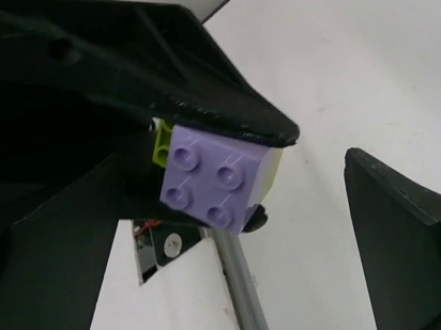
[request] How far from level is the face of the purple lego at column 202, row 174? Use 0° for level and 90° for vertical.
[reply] 45 degrees
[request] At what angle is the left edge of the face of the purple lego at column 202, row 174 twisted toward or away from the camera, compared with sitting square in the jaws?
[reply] 16 degrees away
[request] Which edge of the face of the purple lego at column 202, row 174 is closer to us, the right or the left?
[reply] Right
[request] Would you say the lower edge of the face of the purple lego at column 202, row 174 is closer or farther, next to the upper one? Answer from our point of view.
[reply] Farther
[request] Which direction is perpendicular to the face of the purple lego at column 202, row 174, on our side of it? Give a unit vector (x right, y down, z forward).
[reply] (-0.34, 0.41, -0.85)
